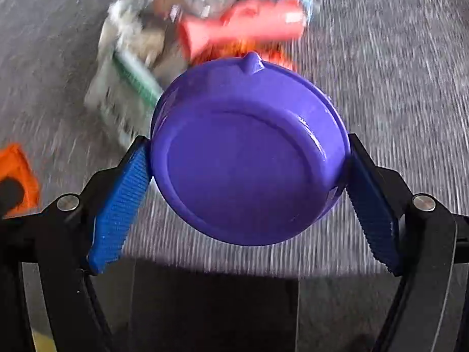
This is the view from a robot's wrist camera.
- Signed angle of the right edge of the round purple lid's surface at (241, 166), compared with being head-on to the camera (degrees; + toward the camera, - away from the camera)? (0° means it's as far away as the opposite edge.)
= 7
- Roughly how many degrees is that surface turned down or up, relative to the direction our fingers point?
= 7 degrees up
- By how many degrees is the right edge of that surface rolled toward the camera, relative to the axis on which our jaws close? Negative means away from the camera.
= 6
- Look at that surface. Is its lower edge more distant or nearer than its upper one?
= more distant
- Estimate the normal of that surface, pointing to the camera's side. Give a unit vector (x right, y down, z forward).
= (-0.13, 0.47, -0.87)
